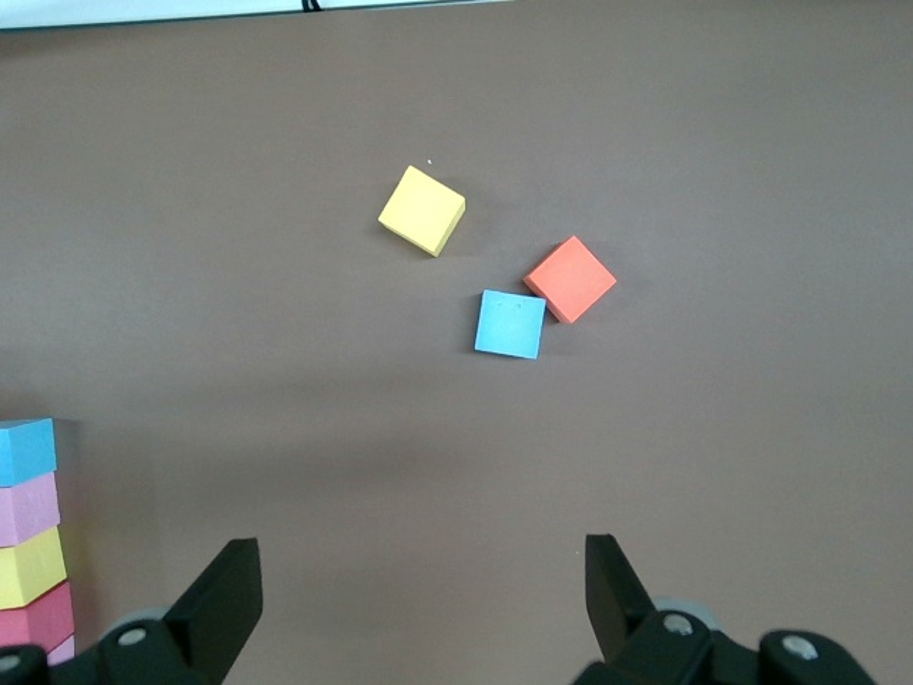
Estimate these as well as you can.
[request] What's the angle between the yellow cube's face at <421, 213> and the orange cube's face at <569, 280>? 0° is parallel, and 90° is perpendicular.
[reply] 1 degree
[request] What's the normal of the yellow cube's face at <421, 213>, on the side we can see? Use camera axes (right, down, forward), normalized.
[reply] (-0.03, 0.07, -1.00)
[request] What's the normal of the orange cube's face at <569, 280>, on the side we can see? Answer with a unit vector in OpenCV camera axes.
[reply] (-0.05, 0.06, -1.00)
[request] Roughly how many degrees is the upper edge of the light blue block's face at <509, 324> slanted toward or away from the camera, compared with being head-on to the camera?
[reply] toward the camera by 2 degrees
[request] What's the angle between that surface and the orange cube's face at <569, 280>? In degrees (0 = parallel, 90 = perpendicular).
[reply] 1 degree
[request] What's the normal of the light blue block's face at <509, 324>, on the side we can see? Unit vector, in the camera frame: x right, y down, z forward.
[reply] (-0.07, 0.06, -1.00)
